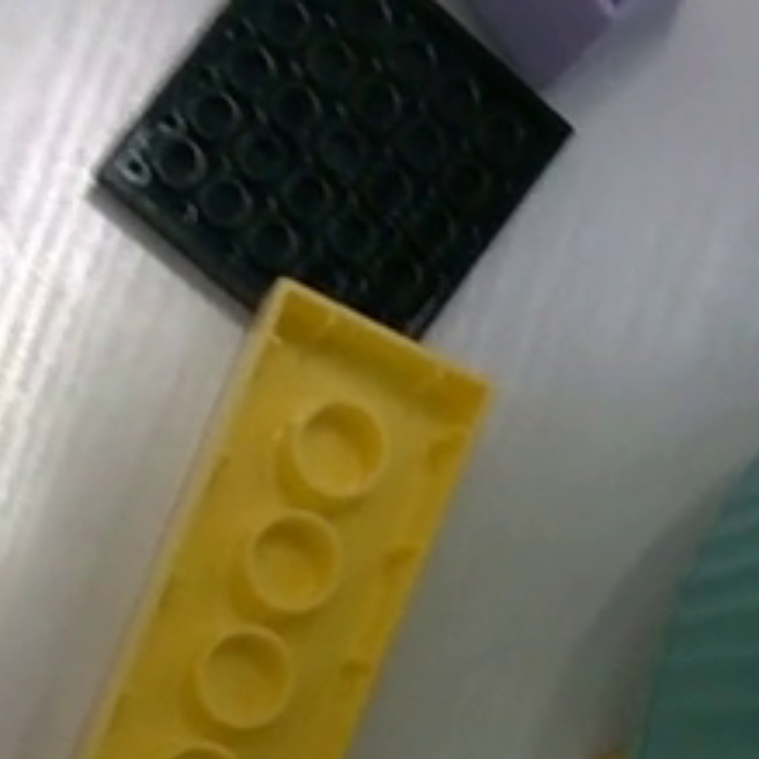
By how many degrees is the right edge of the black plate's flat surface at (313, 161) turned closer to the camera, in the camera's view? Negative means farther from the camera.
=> -18
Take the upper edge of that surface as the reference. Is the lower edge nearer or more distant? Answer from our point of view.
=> Nearer
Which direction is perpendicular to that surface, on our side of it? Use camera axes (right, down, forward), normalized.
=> (0.34, -0.22, -0.91)
